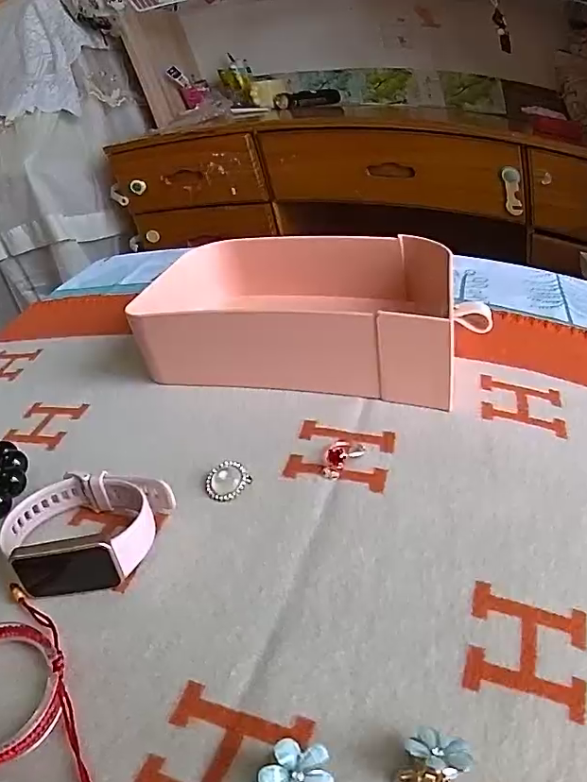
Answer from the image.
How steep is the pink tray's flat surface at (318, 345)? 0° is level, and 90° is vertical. 90°.
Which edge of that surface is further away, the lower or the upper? Lower.
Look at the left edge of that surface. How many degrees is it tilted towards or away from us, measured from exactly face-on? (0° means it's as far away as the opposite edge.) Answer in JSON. {"direction": "away", "degrees": 15}
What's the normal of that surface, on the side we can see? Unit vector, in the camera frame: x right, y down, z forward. (-0.27, 0.53, -0.81)
